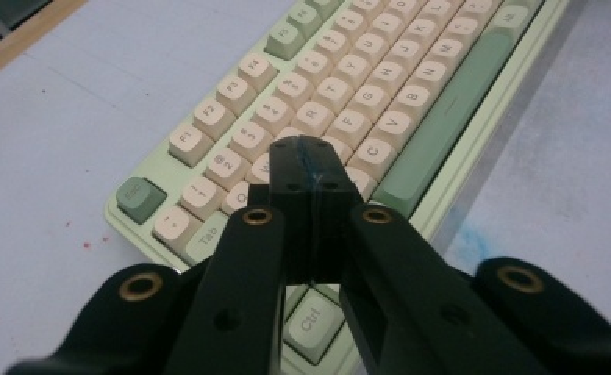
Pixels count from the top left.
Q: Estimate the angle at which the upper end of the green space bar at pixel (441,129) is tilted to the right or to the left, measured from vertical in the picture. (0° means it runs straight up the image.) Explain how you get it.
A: Ends: upper (504,34); lower (388,207)
Result: to the right by 34 degrees
